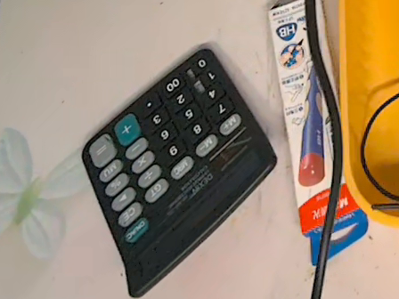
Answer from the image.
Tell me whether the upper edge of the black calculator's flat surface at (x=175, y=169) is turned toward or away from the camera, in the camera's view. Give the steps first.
Normal (right, down, forward): [-0.45, -0.35, -0.82]
Result: Away from the camera.
